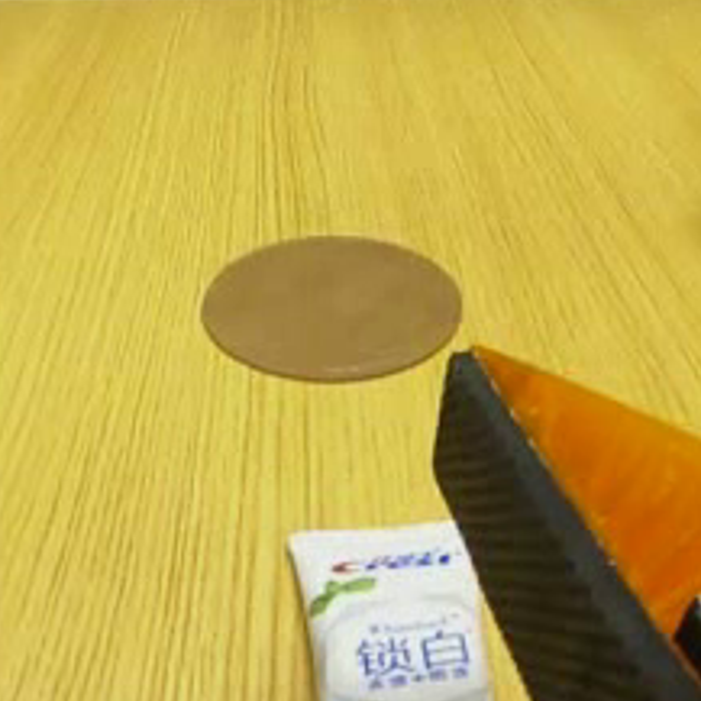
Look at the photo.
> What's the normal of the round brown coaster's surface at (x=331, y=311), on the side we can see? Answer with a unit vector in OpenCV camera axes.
x=0.01, y=-0.75, z=-0.66
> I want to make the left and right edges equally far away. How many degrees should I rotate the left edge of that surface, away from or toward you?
0 degrees
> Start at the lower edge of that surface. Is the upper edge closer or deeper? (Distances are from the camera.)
Deeper
